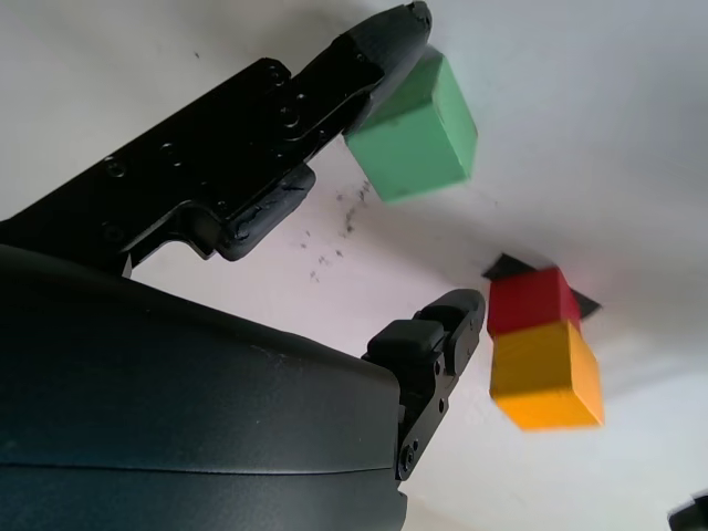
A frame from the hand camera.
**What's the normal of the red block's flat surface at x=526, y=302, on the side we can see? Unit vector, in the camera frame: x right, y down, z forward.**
x=-0.54, y=-0.71, z=-0.45

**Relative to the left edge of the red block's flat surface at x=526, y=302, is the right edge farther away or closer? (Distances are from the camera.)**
Closer

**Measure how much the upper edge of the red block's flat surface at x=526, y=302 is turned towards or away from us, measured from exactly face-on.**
Away by 45°

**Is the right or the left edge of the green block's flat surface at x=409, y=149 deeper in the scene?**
Left

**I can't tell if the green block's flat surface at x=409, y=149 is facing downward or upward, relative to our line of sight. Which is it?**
Down

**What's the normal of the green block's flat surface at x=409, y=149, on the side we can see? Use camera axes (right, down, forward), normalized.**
x=-0.25, y=0.72, z=-0.65

